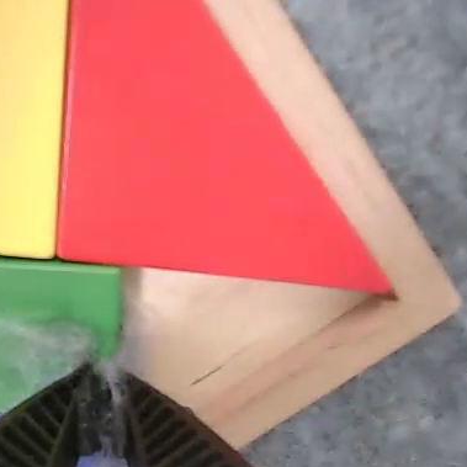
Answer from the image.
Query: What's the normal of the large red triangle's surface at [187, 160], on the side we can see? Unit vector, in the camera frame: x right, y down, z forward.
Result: [0.20, 0.24, -0.95]
